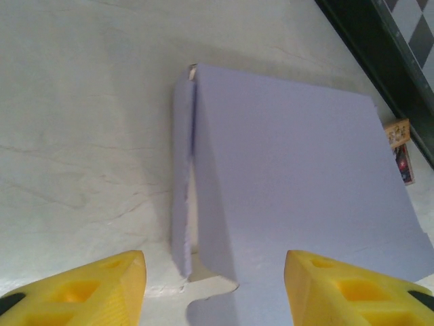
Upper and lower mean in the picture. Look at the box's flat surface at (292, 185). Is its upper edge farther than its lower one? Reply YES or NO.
YES
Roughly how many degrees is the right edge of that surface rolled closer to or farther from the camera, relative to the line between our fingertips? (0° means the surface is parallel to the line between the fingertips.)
28 degrees farther
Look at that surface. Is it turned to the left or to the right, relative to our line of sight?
right
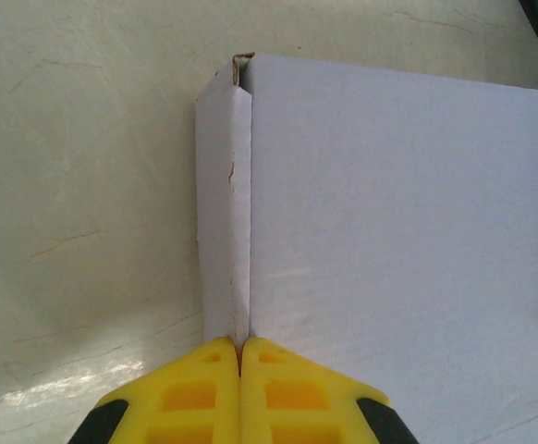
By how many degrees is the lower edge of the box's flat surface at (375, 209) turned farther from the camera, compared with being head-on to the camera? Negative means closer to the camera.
9
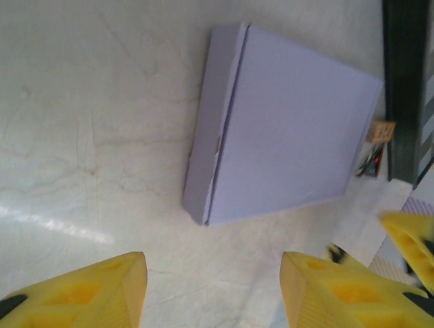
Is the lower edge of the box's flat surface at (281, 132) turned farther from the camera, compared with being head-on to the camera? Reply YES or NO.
YES
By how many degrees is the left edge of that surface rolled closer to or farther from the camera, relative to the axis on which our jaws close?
36 degrees closer
